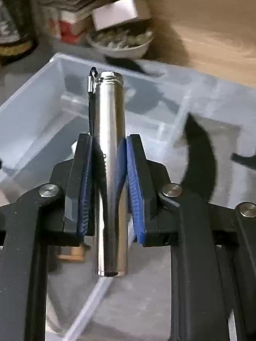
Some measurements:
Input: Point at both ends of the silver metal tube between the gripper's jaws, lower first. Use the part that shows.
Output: (110, 276) and (110, 71)
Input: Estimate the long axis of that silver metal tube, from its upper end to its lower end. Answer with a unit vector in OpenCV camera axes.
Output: (0.03, 0.98, -0.19)
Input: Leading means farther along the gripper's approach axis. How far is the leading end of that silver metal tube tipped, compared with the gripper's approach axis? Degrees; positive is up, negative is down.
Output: 44
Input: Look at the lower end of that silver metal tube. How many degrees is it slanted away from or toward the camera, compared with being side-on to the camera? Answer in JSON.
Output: {"direction": "toward", "degrees": 12}
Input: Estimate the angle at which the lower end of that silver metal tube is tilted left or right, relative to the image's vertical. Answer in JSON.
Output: {"direction": "none", "degrees": 0}
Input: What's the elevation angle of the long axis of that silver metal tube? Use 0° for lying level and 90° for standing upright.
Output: 20°
